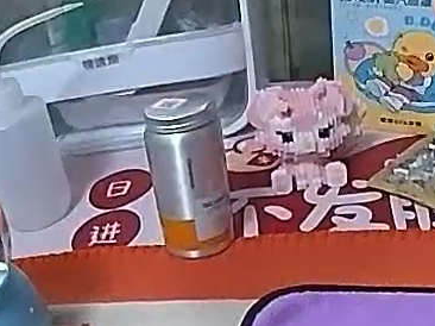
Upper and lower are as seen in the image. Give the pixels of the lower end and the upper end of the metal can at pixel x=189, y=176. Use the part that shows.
x=201, y=257 and x=178, y=94

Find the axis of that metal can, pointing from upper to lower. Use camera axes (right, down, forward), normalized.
(0.12, 0.92, 0.37)

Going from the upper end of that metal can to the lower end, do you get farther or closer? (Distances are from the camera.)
Farther.

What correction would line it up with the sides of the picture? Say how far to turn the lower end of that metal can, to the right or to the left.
Turn it 8° to the left.

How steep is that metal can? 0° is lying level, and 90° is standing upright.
83°.

